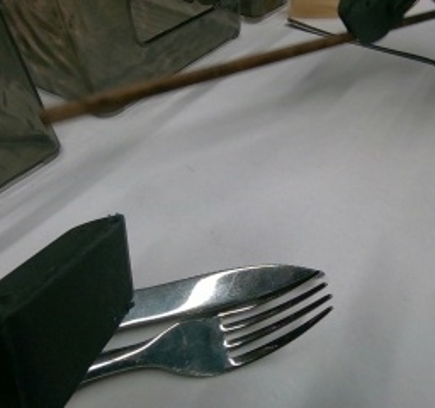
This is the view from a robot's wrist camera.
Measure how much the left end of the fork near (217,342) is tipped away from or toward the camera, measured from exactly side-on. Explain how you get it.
Ends: left (82,370); right (335,317)
Axis, right to left (right, down, forward): [-0.99, 0.11, -0.12]
Result: Toward by 4°.
